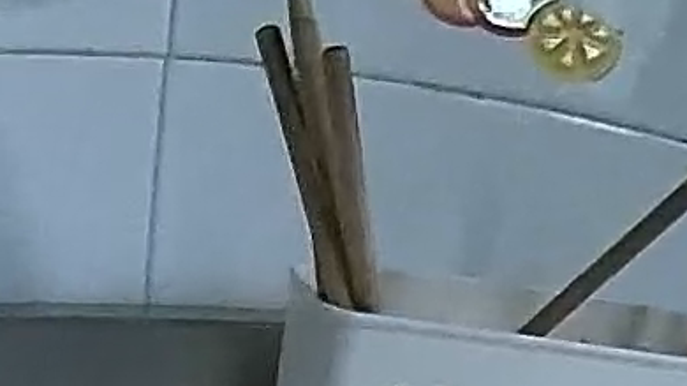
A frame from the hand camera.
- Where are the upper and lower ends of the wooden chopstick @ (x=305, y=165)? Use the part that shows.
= (x=266, y=24) and (x=342, y=308)
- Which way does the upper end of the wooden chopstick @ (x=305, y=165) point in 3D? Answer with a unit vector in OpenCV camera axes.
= [-0.20, -0.89, -0.41]
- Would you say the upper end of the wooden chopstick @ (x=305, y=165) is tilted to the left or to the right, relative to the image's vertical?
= Left.
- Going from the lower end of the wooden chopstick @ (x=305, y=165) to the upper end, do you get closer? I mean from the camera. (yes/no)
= Yes.
